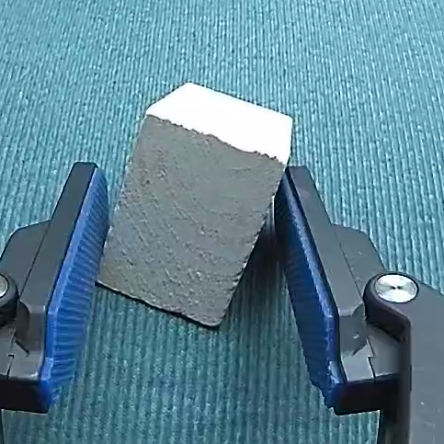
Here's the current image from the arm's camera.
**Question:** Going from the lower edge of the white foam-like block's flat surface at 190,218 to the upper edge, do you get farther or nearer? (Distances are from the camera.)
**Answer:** nearer

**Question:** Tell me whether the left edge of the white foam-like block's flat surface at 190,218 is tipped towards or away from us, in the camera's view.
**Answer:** away from us

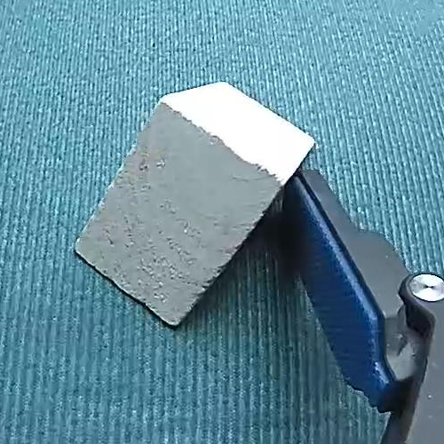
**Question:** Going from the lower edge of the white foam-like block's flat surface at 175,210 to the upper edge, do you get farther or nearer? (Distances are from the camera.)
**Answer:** nearer

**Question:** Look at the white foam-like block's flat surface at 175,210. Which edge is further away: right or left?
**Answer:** the left edge

